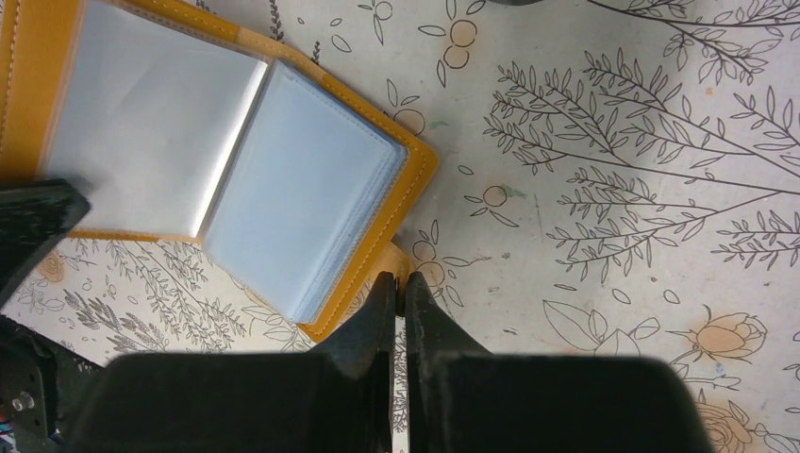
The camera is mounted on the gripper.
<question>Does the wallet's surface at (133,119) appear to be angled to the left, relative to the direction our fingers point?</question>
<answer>no</answer>
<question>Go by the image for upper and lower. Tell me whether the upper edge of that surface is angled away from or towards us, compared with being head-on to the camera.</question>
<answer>towards us</answer>
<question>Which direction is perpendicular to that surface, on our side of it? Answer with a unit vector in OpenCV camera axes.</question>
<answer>x=0.52, y=0.63, z=-0.57</answer>
